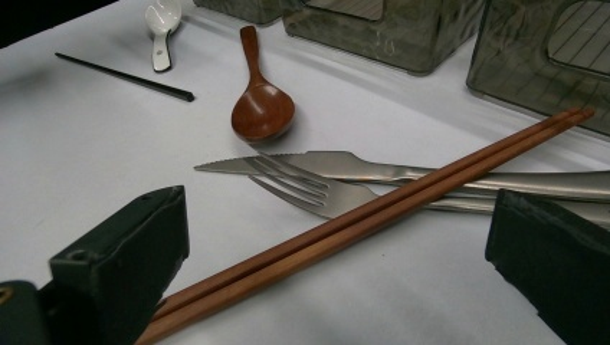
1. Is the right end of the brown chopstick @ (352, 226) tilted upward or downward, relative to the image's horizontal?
Up
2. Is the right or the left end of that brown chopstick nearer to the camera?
Left
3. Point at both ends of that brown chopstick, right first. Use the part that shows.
(589, 108) and (135, 333)
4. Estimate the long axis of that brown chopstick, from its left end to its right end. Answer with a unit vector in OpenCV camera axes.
(0.90, -0.42, 0.11)
